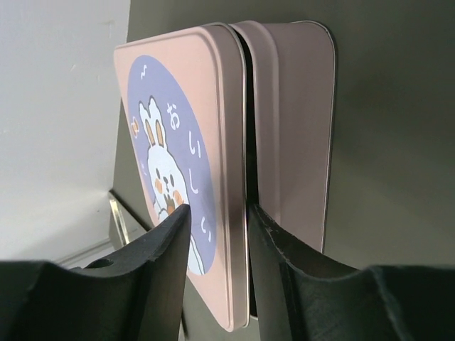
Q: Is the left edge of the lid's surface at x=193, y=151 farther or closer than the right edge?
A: farther
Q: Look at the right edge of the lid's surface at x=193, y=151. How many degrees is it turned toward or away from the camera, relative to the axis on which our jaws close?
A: 58° toward
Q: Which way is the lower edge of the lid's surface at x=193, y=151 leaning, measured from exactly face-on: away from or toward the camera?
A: away
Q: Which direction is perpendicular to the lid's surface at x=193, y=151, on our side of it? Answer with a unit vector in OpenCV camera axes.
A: x=-0.84, y=0.24, z=-0.49
